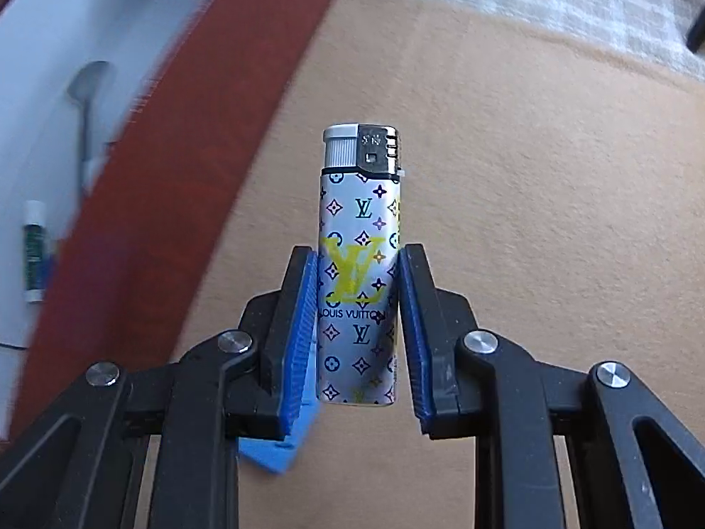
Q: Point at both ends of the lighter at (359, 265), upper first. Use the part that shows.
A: (363, 124) and (355, 405)
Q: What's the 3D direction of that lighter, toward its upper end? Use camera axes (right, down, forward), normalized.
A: [0.03, -1.00, 0.01]
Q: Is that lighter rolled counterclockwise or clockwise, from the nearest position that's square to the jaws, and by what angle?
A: CW by 2°
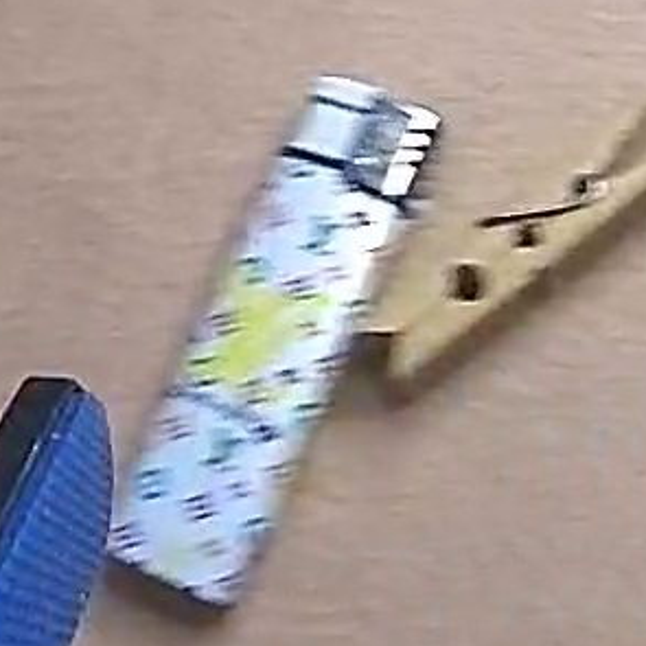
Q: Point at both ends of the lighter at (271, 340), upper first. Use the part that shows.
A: (392, 93) and (151, 587)
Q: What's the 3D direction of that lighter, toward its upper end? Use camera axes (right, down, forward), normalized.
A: [0.43, -0.89, 0.15]
